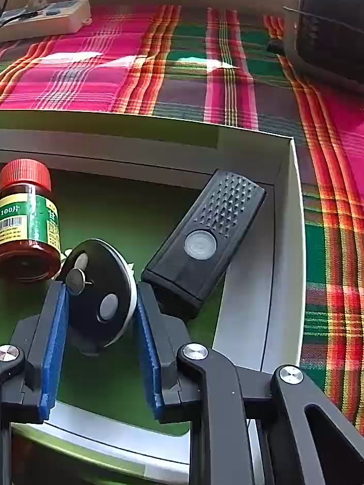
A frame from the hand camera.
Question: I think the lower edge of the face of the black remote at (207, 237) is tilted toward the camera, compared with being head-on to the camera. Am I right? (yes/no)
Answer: Yes.

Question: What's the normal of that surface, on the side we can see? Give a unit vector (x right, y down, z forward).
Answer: (0.01, -0.51, -0.86)

